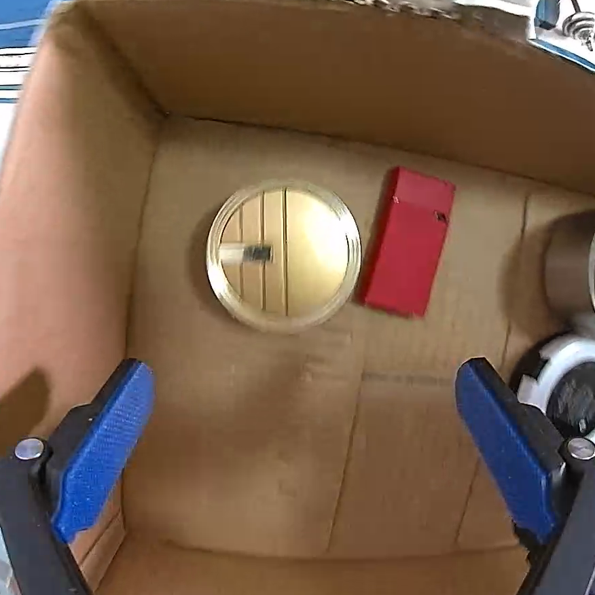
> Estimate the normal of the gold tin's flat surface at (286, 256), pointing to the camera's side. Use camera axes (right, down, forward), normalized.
[0.06, 0.13, -0.99]
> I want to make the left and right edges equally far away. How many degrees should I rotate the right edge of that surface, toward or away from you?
turn it toward me by 2°
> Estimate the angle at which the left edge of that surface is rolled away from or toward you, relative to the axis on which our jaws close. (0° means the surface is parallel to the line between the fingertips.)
toward me by 4°
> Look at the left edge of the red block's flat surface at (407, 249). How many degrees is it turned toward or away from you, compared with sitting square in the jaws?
toward me by 6°
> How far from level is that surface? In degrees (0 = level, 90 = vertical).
5°
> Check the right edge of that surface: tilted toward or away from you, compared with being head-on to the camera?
away from me
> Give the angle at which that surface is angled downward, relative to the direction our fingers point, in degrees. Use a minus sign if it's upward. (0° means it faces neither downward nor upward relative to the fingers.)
-14
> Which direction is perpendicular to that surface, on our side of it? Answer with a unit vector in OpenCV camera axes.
[0.11, 0.15, -0.98]
